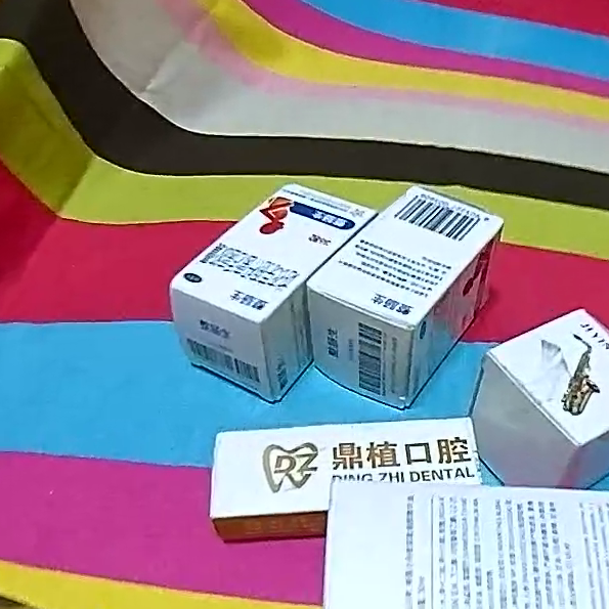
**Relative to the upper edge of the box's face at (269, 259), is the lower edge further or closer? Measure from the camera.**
closer

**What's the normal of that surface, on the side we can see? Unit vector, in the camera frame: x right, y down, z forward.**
(-0.07, -0.72, -0.69)

